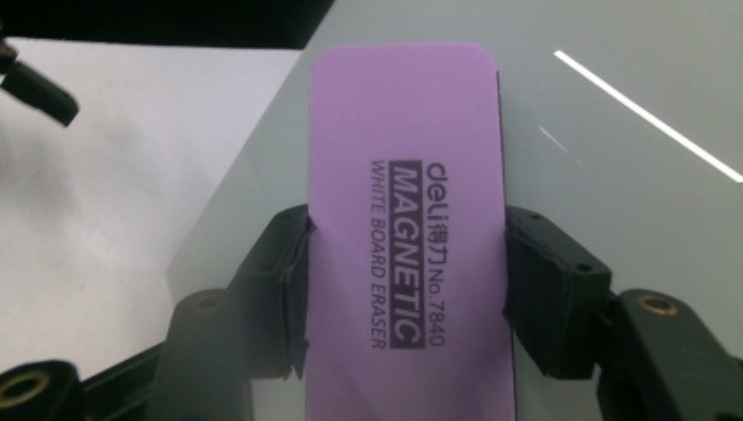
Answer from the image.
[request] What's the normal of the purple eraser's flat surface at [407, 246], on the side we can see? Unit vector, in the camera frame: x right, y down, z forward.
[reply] x=-0.08, y=-0.08, z=-0.99
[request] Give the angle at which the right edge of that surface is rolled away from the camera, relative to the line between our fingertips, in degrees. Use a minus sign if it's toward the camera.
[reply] -5
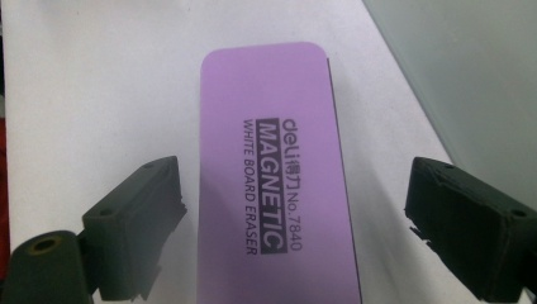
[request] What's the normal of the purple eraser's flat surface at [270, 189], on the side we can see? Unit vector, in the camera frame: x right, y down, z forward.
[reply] x=-0.06, y=-0.29, z=-0.95
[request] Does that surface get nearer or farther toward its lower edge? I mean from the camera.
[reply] nearer
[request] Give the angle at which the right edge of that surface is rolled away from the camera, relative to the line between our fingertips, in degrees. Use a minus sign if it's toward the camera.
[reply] -4
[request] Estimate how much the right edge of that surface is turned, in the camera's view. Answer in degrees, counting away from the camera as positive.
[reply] -3
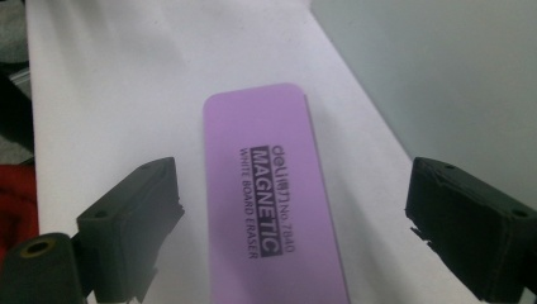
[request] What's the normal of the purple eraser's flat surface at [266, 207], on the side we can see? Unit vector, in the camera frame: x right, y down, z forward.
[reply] x=-0.08, y=-0.39, z=-0.92
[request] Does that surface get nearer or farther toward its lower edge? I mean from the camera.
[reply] nearer
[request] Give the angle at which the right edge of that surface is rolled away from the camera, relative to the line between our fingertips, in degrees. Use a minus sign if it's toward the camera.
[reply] -5
